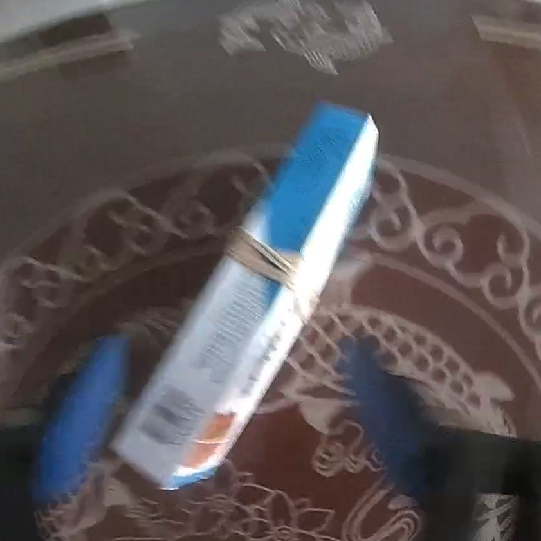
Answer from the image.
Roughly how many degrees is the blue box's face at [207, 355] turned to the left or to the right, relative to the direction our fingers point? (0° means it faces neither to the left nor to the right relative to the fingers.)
20° left
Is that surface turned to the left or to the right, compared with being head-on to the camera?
Left
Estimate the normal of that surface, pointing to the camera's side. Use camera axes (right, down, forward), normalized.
x=-0.17, y=-0.30, z=-0.94
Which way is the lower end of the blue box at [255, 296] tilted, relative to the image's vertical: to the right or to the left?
Left
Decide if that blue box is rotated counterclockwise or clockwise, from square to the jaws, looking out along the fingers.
CW
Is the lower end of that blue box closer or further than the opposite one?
Closer
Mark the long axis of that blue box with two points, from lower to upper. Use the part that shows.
[148, 480] and [354, 106]
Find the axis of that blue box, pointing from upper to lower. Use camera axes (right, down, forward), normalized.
x=-0.46, y=0.86, z=-0.22
